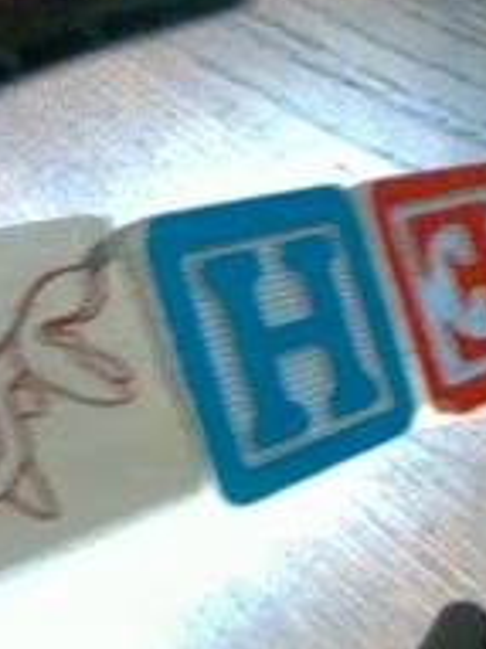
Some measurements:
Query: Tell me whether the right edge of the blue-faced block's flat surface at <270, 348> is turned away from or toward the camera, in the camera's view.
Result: away
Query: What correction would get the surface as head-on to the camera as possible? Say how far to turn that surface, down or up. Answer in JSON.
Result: {"turn": "down", "degrees": 19}
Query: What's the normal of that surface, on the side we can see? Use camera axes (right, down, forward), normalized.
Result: x=0.53, y=-0.28, z=-0.80
